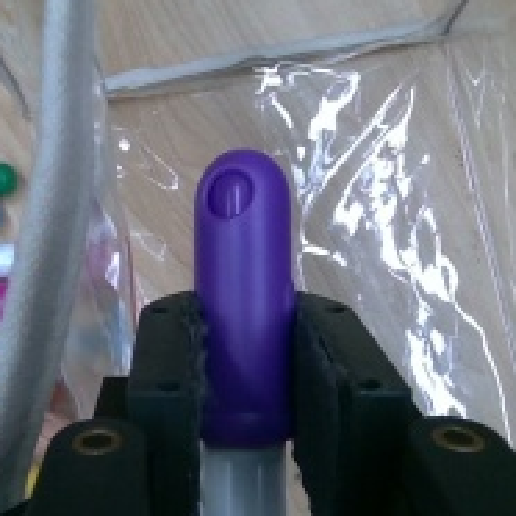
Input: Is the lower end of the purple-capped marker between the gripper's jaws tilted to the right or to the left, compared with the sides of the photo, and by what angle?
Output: 0 degrees
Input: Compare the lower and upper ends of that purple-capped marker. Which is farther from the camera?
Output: upper
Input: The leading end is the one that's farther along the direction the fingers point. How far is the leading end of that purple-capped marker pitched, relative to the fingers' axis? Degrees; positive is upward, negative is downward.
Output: 62
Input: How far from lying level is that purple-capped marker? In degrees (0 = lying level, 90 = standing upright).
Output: 4 degrees
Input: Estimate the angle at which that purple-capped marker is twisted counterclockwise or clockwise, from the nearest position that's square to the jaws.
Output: 1 degree CW
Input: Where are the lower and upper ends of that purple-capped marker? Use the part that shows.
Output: (247, 446) and (247, 150)
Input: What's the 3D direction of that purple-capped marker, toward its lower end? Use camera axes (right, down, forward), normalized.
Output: x=0.01, y=0.97, z=-0.24
